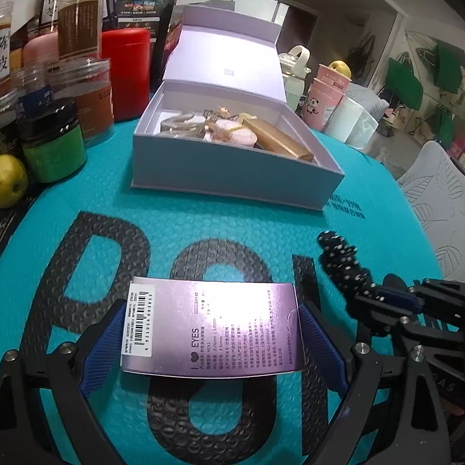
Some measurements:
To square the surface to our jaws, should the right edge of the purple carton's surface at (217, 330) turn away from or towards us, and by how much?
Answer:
turn it towards us by 5 degrees
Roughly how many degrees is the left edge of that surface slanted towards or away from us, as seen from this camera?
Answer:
towards us by 7 degrees
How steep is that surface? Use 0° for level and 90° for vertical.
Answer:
7 degrees
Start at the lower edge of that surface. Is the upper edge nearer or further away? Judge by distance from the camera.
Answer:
further away
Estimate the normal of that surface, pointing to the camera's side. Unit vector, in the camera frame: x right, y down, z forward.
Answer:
[0.18, -0.58, -0.80]
